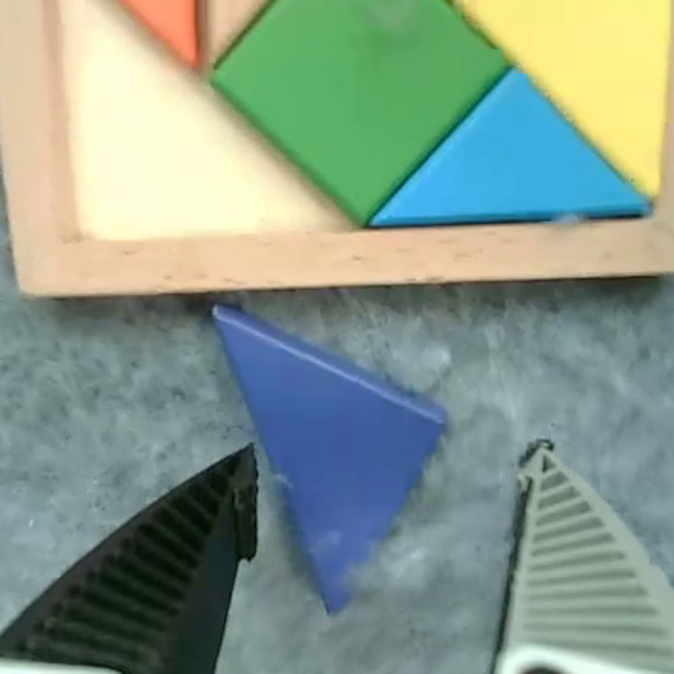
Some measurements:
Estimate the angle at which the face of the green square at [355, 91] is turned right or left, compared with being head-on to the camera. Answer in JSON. {"direction": "right", "degrees": 5}
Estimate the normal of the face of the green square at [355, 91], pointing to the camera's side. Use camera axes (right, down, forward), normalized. x=0.06, y=0.16, z=-0.99
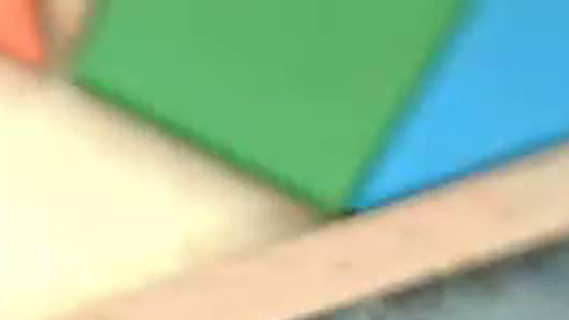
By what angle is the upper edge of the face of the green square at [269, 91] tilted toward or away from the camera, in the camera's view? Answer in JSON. {"direction": "toward", "degrees": 6}
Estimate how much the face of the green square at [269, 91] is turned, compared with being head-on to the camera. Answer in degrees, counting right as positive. 9
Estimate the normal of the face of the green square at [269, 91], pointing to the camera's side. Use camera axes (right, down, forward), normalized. x=0.17, y=0.16, z=-0.97
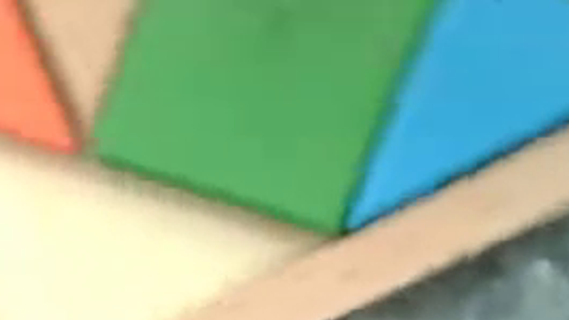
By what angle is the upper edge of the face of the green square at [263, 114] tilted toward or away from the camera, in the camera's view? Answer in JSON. {"direction": "away", "degrees": 5}
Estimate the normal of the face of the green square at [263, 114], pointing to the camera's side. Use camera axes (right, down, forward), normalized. x=0.08, y=-0.05, z=-1.00
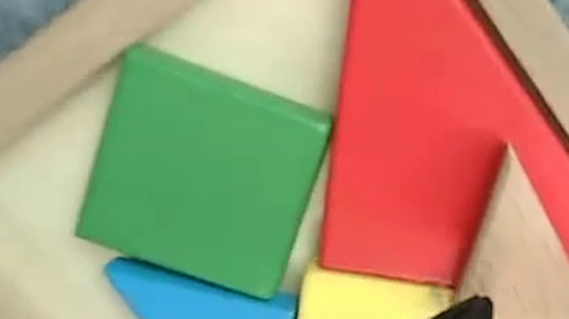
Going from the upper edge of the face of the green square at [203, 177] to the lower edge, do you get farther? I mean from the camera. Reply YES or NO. YES
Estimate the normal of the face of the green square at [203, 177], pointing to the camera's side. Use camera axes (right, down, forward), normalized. x=-0.21, y=0.24, z=-0.95
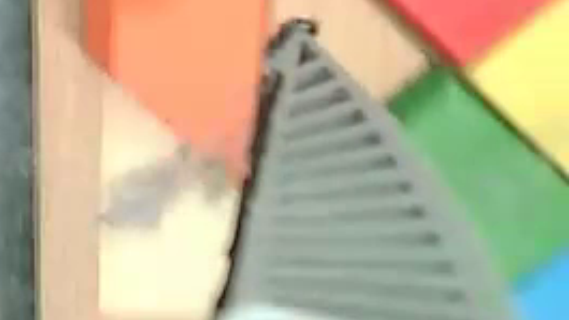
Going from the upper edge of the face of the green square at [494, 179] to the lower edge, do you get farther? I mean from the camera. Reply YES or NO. YES
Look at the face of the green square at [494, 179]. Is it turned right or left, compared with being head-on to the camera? right
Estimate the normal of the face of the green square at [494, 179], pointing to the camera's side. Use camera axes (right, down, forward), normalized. x=0.31, y=0.52, z=-0.80
